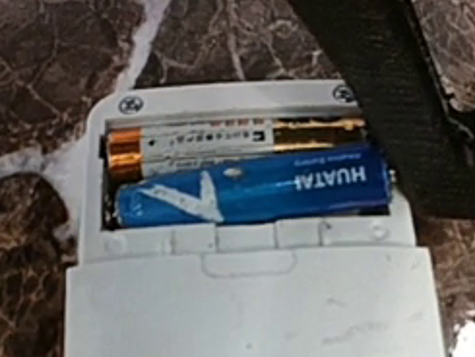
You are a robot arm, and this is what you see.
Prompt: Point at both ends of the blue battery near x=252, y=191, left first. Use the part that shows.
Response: x=116, y=211 and x=389, y=177

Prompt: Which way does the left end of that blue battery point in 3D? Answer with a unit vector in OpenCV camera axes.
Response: (-0.99, 0.12, 0.00)

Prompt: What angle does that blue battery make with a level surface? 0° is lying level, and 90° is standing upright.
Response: 6 deg.

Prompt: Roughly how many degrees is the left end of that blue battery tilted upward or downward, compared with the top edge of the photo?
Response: 7 deg down.

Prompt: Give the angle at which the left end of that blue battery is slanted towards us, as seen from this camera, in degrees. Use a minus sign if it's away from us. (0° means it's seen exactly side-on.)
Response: 1

